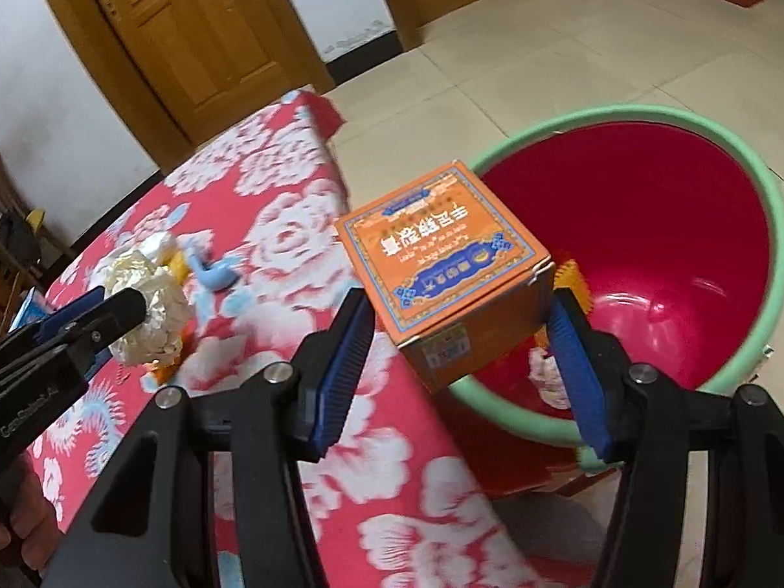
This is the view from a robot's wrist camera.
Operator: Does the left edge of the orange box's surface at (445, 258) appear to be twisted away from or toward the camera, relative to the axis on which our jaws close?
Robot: away
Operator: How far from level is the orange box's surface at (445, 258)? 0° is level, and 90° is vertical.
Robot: 9°
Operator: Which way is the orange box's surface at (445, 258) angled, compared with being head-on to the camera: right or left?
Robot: left
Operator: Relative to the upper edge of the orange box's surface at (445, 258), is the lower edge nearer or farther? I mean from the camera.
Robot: nearer
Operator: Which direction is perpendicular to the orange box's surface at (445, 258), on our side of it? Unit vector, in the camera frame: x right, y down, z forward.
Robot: x=-0.30, y=-0.40, z=-0.87
